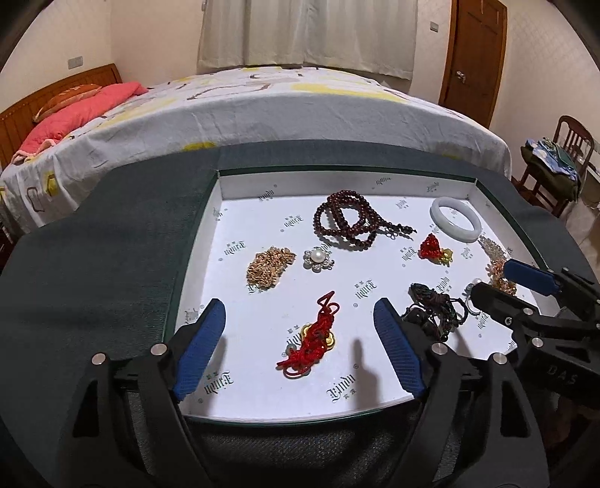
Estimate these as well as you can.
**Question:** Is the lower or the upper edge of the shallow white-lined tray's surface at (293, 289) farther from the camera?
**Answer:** the upper edge

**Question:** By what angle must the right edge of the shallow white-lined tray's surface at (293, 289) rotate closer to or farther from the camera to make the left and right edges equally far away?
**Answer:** 0°

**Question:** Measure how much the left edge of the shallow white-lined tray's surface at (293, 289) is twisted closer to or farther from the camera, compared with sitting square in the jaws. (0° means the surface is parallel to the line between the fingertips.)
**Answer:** closer to the camera by 1°

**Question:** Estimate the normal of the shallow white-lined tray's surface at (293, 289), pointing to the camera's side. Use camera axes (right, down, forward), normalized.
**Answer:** (0.03, -0.69, -0.72)

